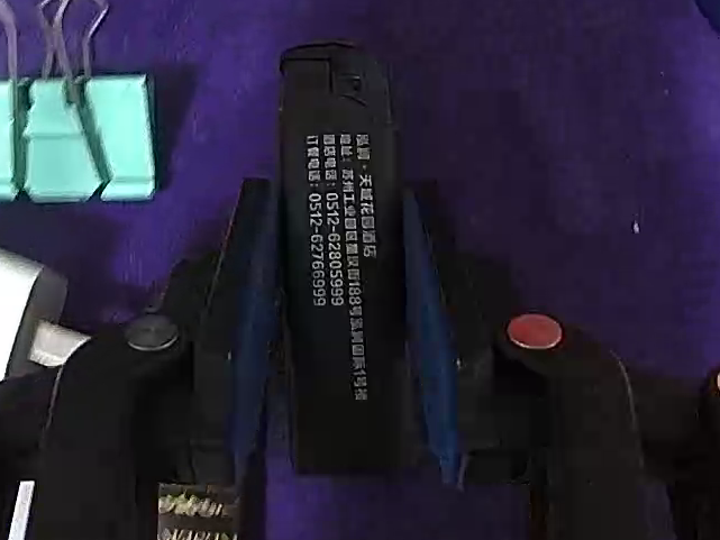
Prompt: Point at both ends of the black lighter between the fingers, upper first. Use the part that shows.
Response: (322,42) and (362,478)

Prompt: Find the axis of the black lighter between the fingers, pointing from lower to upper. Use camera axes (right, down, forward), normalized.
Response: x=-0.10, y=-0.99, z=0.09

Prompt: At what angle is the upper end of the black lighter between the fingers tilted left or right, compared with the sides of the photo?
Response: 5° left

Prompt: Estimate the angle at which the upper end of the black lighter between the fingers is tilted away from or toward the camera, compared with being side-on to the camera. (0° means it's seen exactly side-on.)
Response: 6° away

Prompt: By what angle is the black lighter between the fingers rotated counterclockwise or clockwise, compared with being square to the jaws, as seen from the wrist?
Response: 7° counterclockwise

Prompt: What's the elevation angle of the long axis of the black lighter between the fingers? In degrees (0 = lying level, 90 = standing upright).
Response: 4°

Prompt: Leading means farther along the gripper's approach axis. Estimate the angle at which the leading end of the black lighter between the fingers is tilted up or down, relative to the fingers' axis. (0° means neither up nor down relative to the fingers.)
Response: 49° up

